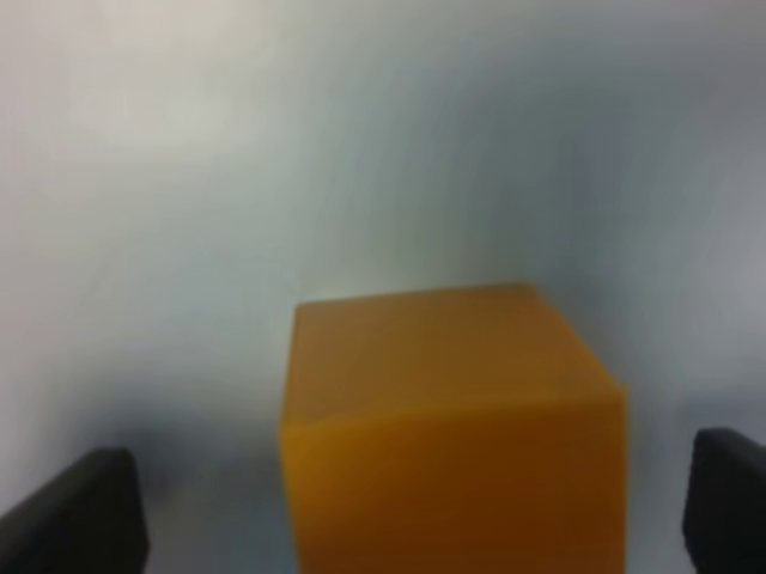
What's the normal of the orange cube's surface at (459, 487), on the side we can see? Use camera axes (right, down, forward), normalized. [0.10, 0.28, -0.95]
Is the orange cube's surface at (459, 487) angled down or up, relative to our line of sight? Down
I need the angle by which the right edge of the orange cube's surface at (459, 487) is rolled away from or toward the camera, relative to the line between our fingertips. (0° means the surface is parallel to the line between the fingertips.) Away by 6 deg
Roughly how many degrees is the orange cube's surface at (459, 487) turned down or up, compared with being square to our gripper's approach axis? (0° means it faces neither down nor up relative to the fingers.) Up by 6 deg
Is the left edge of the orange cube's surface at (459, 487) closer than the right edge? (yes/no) Yes
